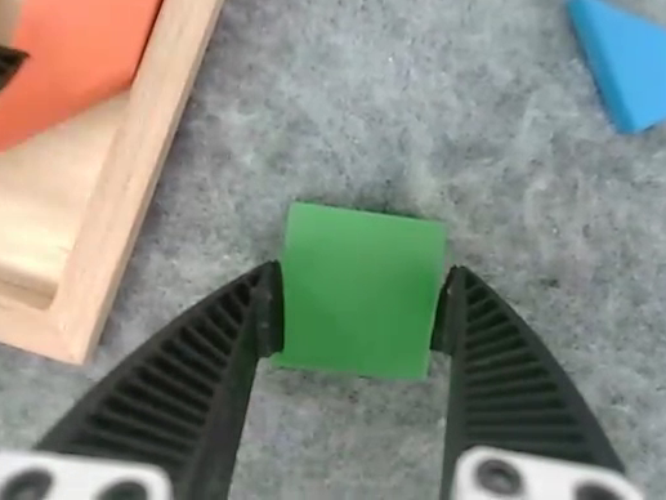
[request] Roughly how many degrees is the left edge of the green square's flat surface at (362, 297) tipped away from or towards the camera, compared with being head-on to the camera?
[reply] 7° towards.
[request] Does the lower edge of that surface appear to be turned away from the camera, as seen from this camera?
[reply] Yep.
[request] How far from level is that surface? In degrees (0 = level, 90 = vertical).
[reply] 2°.
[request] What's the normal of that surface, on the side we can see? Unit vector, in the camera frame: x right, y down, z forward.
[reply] [0.08, 0.12, -0.99]
